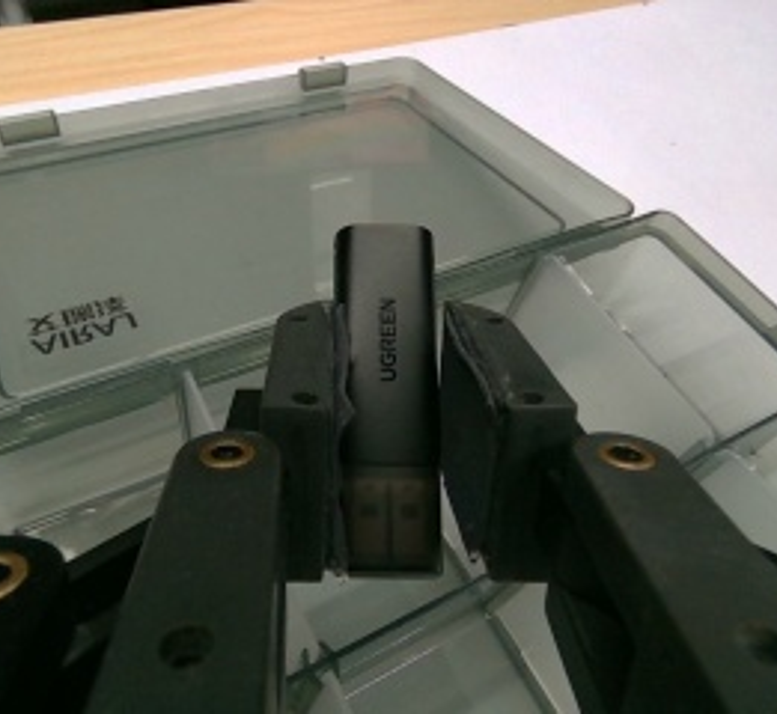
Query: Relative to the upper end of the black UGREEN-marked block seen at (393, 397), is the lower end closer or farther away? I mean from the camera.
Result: Closer.
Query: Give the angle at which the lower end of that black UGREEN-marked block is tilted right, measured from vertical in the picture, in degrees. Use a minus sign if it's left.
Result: 0
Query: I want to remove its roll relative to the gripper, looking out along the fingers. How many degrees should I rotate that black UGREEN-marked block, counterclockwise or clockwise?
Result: Turn it 2° counterclockwise.
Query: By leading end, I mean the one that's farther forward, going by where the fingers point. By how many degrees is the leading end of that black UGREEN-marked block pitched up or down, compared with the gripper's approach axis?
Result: 48° up.
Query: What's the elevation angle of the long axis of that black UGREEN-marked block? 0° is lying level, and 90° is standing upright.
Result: 12°.
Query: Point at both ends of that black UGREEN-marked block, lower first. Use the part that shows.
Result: (392, 573) and (392, 226)
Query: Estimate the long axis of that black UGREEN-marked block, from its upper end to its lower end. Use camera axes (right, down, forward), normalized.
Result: (0.00, 0.91, -0.41)
